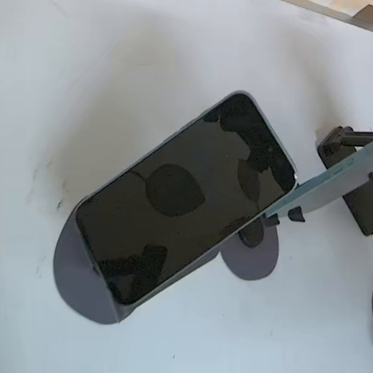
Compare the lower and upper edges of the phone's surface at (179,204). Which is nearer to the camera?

Upper.

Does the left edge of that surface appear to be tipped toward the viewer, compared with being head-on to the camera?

No.

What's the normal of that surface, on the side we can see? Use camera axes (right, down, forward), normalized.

[-0.16, 0.28, -0.95]

